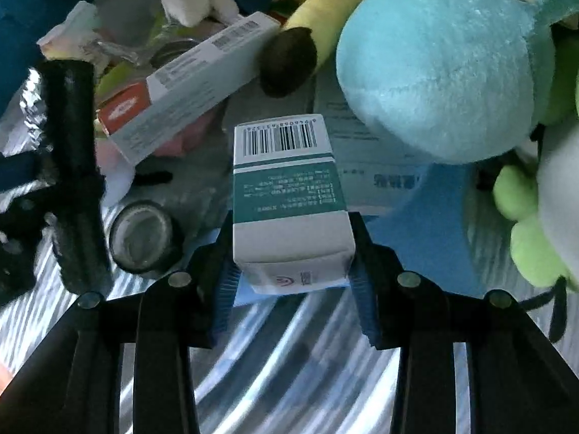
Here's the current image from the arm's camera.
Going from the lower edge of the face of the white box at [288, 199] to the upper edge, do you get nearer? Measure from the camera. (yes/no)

No.

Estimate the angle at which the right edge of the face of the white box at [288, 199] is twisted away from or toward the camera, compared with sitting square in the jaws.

Toward the camera by 6 deg.

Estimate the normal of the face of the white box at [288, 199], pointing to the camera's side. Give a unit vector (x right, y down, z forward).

[-0.11, -0.46, -0.88]

